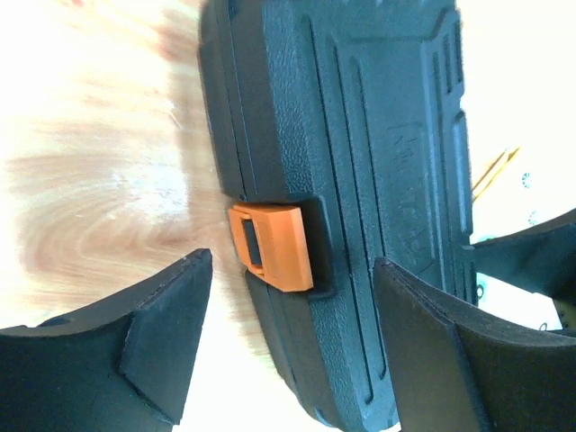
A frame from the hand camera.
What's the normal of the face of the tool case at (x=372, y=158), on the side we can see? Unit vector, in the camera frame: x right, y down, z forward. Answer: [0.59, 0.08, -0.80]
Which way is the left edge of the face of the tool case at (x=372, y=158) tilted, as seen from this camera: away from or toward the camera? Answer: Toward
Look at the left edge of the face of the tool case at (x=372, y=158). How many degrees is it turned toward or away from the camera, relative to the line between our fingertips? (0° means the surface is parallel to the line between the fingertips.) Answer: 38° toward
